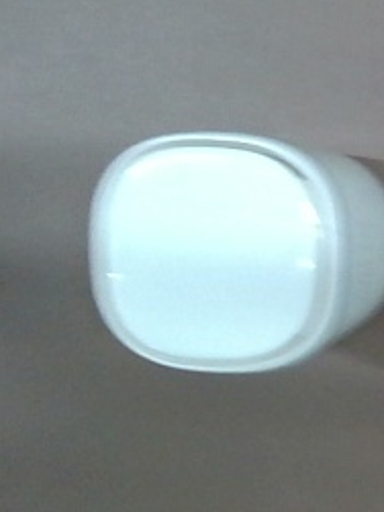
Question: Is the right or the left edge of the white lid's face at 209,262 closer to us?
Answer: right

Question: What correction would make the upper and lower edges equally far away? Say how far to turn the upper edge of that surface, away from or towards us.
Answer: turn it away from us by 4°

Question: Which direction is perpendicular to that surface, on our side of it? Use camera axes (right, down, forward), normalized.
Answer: [-0.48, 0.05, -0.87]

